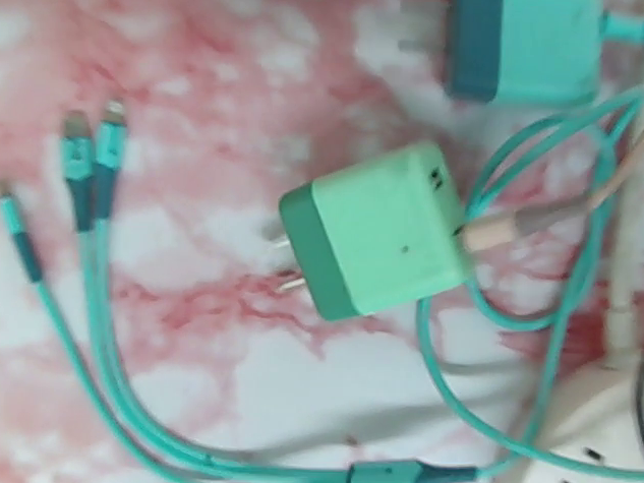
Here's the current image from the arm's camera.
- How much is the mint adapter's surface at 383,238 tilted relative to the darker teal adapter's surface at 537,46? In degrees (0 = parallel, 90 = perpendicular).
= 12 deg
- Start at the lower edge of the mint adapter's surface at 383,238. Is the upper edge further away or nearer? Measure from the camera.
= Nearer
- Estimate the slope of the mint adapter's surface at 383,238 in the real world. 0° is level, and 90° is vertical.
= 12 deg
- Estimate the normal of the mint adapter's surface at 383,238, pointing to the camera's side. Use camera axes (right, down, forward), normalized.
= x=-0.15, y=0.25, z=-0.96
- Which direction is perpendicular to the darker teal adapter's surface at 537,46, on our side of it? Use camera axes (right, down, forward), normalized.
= x=-0.02, y=0.08, z=-1.00
